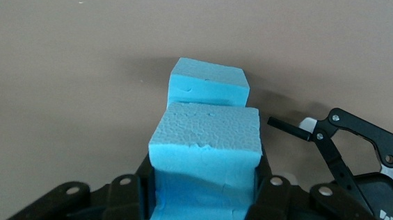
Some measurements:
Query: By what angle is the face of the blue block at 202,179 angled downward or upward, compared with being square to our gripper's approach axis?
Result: downward by 6 degrees
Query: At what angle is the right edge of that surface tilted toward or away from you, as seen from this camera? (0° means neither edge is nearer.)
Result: toward me by 5 degrees
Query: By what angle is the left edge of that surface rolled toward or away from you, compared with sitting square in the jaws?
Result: 0 degrees
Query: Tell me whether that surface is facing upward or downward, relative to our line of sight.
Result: downward
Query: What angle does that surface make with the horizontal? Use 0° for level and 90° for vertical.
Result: 3 degrees
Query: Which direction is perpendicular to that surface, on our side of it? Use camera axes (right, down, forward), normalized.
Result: x=-0.10, y=0.38, z=-0.92
